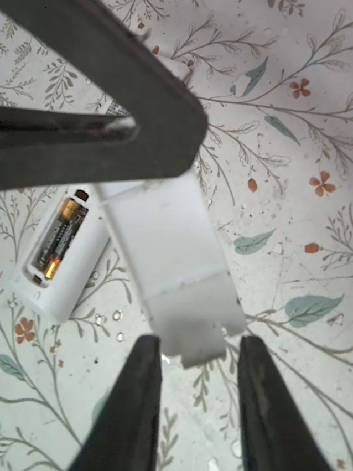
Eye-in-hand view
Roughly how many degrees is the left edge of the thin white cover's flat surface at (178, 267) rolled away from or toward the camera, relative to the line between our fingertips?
0°
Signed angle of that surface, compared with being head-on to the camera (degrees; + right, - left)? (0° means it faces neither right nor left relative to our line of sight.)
-3
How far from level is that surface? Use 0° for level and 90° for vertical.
35°
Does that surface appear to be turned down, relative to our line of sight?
yes
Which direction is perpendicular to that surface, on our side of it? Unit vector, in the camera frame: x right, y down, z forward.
[-0.05, 0.37, -0.93]
